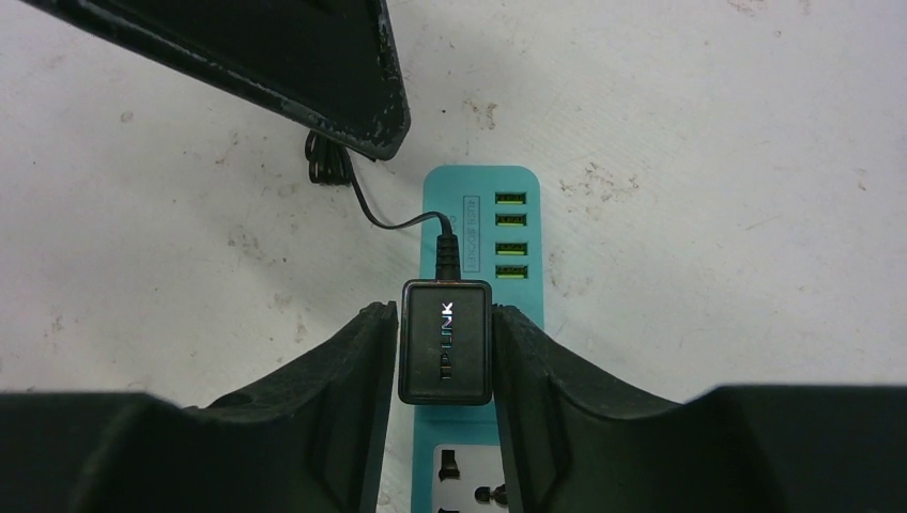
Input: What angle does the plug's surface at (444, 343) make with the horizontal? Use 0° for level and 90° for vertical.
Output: 1°.
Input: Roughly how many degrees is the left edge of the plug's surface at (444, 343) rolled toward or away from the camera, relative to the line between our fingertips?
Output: Away from the camera by 1°.
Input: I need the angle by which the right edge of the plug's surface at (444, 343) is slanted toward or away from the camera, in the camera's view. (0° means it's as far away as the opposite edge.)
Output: Toward the camera by 1°.
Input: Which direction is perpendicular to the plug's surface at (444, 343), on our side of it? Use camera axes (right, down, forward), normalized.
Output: (-0.01, -0.26, -0.97)
